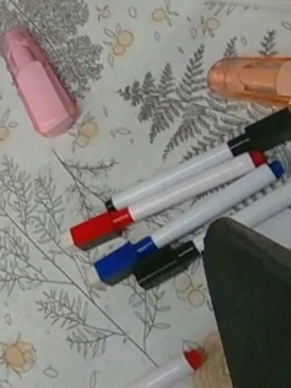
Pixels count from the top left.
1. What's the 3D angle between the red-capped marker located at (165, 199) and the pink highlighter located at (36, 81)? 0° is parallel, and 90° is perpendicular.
83 degrees
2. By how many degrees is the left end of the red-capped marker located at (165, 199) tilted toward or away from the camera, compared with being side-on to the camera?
Away by 9 degrees
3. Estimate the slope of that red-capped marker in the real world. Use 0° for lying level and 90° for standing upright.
2 degrees
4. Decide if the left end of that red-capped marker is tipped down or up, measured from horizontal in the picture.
Down
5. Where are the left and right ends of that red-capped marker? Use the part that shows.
(71, 241) and (262, 155)
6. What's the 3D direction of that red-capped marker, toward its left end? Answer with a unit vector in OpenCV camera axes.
x=-0.89, y=0.42, z=0.17
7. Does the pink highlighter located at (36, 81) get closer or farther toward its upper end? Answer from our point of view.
Farther
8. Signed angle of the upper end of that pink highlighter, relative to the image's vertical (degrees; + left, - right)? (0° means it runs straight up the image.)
26
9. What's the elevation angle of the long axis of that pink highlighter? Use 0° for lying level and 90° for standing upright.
2 degrees
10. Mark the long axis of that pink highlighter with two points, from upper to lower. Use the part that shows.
(10, 29) and (61, 133)
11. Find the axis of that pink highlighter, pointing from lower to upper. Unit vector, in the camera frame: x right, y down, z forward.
x=-0.43, y=-0.79, z=0.45
